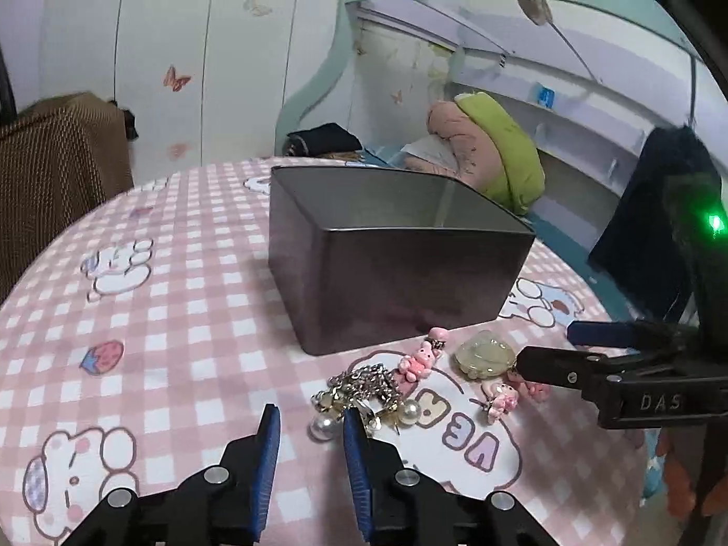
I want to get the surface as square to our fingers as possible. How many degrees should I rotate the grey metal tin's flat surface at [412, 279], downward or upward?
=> turn it upward by 30 deg
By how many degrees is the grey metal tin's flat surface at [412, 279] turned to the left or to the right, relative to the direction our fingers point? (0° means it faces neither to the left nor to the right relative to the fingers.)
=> to the right by 20 deg
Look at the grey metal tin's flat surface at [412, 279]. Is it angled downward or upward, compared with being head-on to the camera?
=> downward
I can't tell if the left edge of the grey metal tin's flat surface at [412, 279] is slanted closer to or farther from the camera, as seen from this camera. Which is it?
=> closer to the camera
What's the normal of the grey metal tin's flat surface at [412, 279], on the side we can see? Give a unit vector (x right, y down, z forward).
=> (0.42, 0.54, -0.73)
